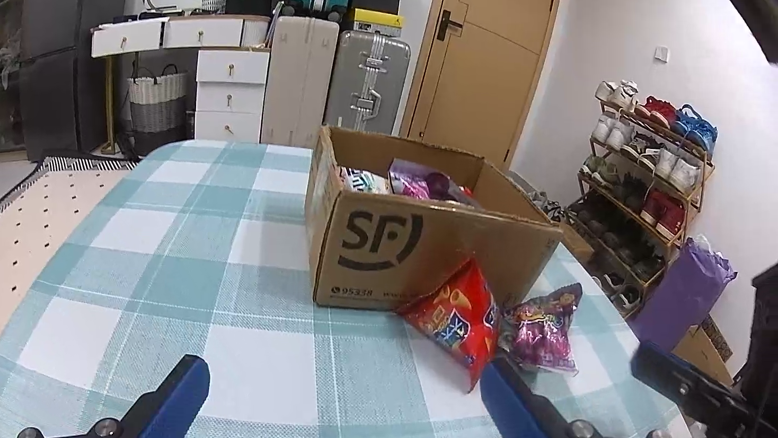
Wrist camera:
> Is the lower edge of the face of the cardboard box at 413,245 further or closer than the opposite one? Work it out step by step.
Normal (right, down, forward): x=0.18, y=0.51, z=-0.84
Result: further
